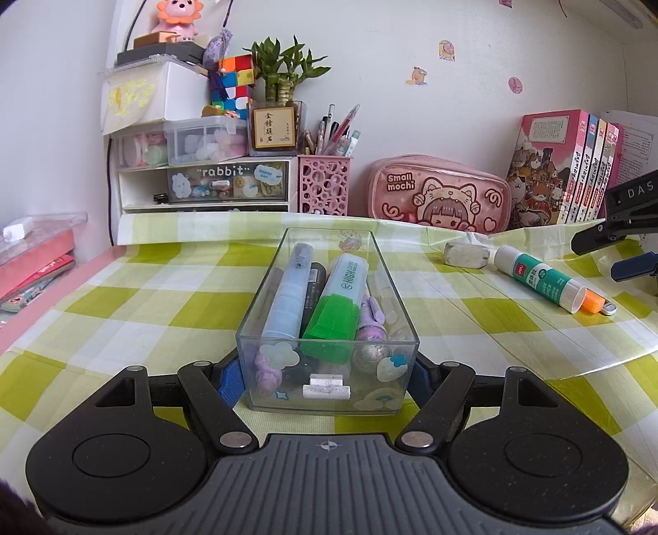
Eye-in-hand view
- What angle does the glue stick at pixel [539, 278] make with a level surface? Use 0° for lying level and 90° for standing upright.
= 0 deg
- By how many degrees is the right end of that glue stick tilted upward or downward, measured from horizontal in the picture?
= down by 30 deg
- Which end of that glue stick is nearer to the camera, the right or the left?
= right
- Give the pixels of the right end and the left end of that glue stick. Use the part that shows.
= [582, 304] and [495, 253]
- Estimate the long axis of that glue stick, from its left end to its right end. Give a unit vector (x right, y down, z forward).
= (0.31, 0.39, -0.87)
